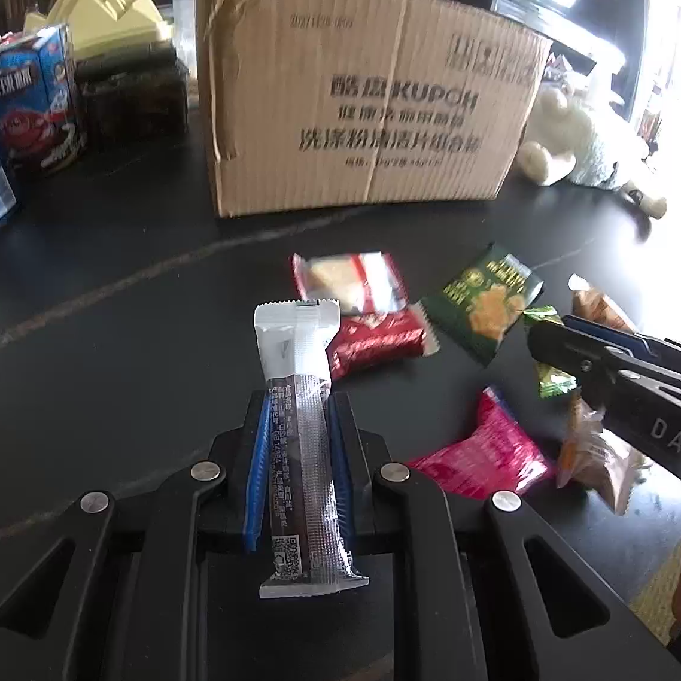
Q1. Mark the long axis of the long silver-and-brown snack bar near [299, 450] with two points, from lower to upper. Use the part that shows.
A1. [312, 597] and [288, 300]

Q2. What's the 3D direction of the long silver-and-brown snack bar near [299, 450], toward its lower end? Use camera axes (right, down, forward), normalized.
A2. x=0.13, y=0.87, z=-0.48

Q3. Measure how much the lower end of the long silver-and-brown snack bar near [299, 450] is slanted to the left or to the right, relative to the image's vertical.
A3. 5° right

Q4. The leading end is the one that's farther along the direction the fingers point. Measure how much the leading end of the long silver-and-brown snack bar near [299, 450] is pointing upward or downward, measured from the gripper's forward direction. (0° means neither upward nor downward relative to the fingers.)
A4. 40° up

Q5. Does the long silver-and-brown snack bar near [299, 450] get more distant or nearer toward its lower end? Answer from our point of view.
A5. nearer

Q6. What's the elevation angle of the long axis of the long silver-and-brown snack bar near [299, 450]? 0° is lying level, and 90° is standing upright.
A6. 3°

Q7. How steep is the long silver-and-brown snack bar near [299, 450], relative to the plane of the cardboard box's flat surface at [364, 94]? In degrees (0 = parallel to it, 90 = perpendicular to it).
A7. 80°

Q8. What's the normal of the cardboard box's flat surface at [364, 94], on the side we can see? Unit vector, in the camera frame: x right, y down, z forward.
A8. x=0.31, y=0.81, z=-0.49

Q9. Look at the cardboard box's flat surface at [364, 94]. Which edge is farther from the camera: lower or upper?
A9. lower

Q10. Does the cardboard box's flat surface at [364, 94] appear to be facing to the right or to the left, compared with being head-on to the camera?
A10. right

